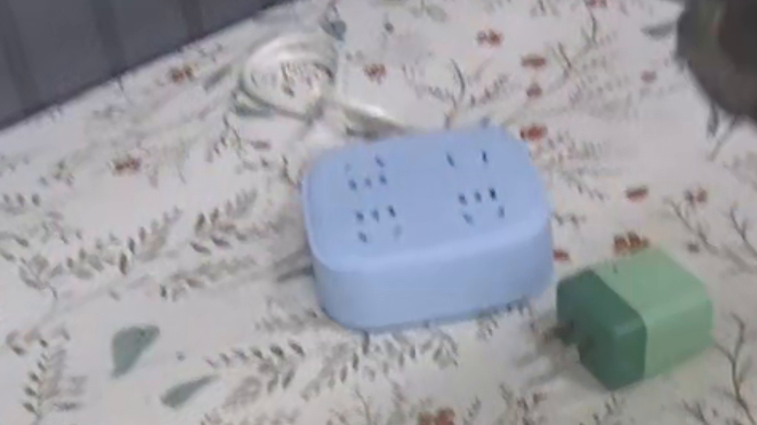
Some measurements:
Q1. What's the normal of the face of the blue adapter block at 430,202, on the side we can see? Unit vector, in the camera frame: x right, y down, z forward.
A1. (-0.13, -0.84, -0.52)

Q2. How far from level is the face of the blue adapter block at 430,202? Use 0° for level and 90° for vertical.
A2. 1°

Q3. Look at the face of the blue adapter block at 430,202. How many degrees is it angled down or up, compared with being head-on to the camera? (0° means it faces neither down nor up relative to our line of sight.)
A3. Up by 58°

